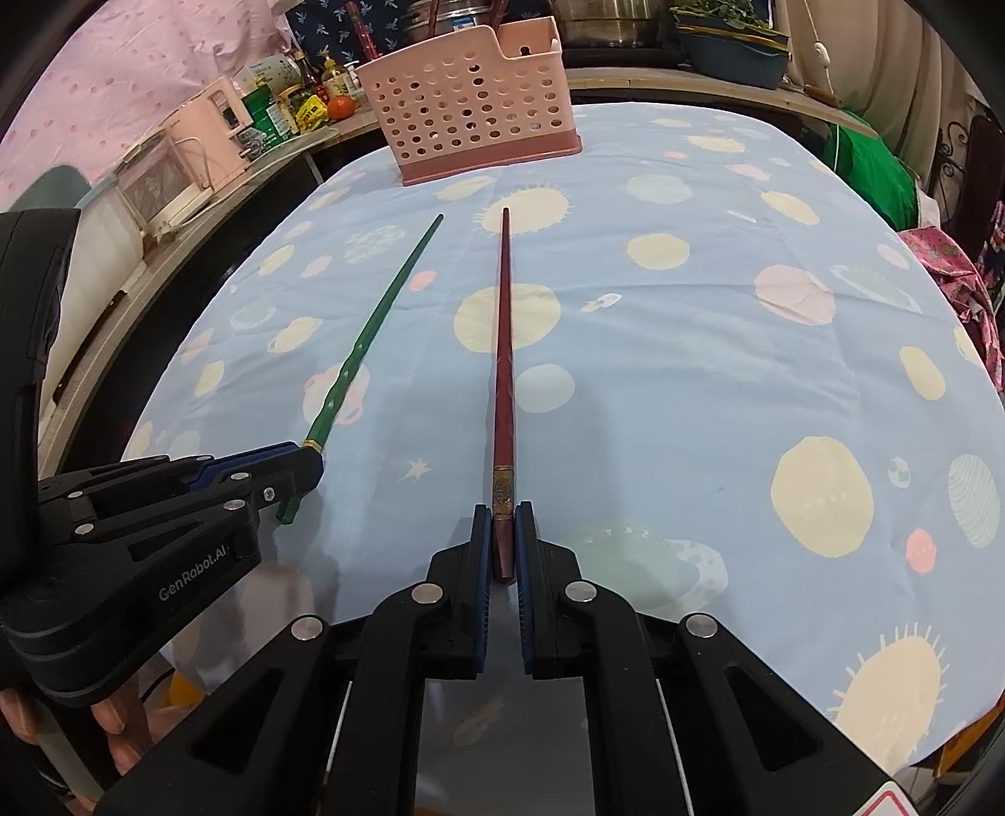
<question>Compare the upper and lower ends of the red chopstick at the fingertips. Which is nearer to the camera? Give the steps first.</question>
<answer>Ends: upper (506, 208); lower (502, 583)
Axis, lower to upper (right, down, forward): [0.01, -0.81, 0.59]
Result: the lower end</answer>
